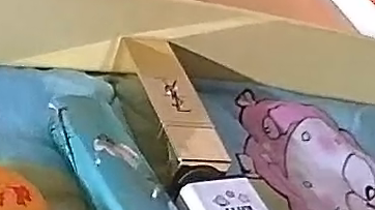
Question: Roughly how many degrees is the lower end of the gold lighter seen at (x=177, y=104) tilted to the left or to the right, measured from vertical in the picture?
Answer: 27 deg right

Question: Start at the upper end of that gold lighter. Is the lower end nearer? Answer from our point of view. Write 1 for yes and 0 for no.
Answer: 1

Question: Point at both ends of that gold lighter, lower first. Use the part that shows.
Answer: (x=212, y=175) and (x=140, y=34)

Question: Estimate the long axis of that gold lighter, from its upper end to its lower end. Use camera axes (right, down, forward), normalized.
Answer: (0.34, 0.66, -0.67)

